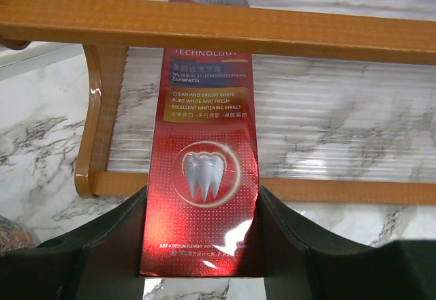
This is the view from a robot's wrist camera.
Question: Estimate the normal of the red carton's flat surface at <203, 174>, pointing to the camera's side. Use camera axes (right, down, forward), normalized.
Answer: (0.08, -0.42, -0.91)

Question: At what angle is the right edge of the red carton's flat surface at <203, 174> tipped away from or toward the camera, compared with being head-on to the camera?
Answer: away from the camera by 2 degrees

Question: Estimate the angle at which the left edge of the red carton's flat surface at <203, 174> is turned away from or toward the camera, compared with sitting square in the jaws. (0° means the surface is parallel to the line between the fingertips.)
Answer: toward the camera by 5 degrees

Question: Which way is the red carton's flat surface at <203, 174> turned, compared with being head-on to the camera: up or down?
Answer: up

